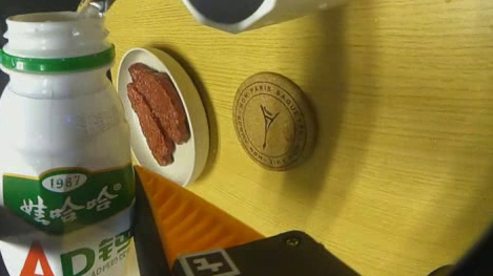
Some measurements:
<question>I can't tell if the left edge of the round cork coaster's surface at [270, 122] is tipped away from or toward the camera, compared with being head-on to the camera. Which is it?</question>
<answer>Away from the camera</answer>
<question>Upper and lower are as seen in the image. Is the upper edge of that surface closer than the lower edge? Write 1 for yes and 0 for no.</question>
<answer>1</answer>
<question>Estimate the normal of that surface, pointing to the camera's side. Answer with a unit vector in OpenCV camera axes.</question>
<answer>(-0.76, 0.29, -0.58)</answer>
